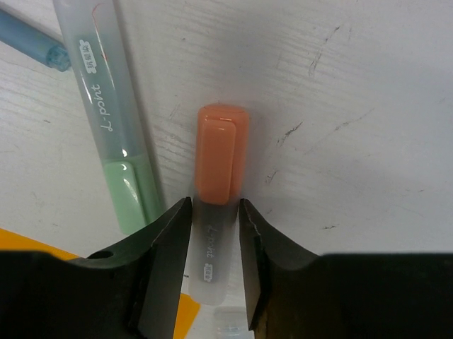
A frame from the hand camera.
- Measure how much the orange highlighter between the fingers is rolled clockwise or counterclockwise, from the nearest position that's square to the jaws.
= 5° CW
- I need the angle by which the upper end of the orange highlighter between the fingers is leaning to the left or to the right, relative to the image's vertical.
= 5° right
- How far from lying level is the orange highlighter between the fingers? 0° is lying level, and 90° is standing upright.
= 4°
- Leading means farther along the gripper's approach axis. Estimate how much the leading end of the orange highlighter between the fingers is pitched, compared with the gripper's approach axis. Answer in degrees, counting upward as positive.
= 67
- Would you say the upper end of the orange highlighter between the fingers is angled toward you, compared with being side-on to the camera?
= yes
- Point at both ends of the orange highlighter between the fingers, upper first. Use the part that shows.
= x=224, y=104 and x=207, y=304
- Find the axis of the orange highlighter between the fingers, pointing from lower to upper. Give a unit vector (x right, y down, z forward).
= x=0.09, y=-0.89, z=-0.45
